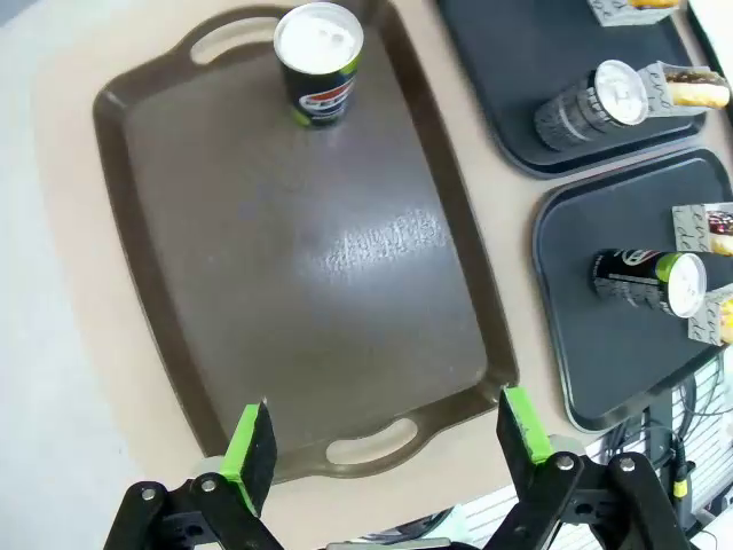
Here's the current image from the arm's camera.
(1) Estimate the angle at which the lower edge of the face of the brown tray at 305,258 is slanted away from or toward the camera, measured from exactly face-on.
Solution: 2 degrees away
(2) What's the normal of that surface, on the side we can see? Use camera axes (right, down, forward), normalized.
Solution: [0.11, 0.07, -0.99]
